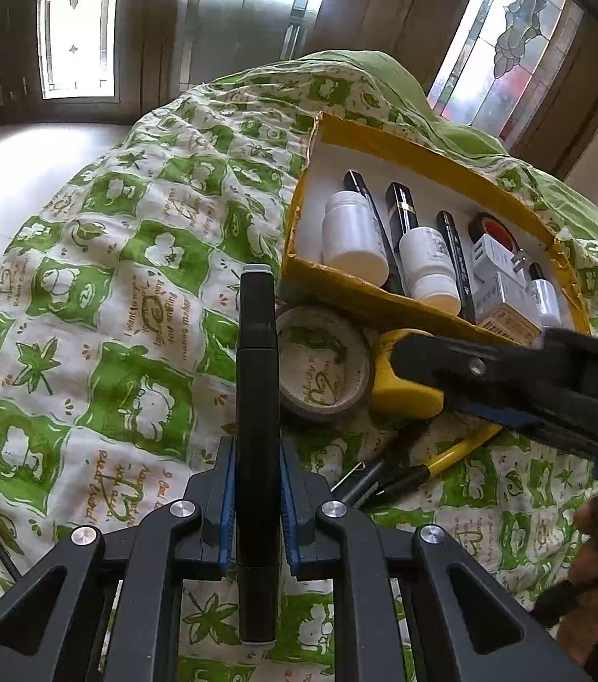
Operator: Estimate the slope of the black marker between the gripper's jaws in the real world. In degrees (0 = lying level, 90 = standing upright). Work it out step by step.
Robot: Ends: upper (259, 264); lower (256, 643)
Axis, lower to upper (right, down, forward): x=-0.03, y=-0.94, z=0.34
Up: x=0.37, y=-0.44, z=-0.82
Result: 8 degrees
